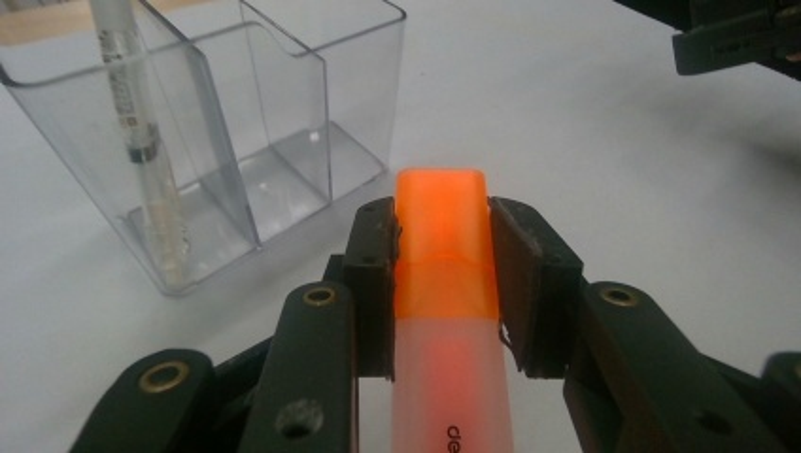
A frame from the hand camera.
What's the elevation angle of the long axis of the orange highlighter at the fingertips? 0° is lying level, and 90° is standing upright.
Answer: 3 degrees
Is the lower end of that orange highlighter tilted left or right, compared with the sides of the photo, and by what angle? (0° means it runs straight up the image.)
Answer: Right by 3 degrees
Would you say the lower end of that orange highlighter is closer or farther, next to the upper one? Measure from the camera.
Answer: Closer
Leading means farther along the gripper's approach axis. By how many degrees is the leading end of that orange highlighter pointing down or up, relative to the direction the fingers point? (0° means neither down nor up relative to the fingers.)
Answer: Up by 37 degrees
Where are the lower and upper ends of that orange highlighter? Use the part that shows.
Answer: column 454, row 452 and column 437, row 168
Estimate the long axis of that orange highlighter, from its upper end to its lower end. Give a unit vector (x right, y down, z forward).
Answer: x=-0.01, y=0.82, z=-0.58
